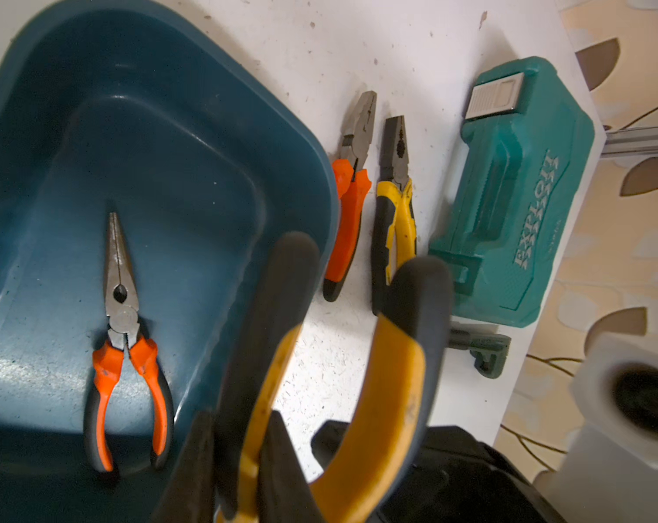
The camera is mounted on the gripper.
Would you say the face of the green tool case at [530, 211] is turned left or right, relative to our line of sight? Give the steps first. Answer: Normal (right, down, forward): (0.67, 0.19, -0.72)
Result: right
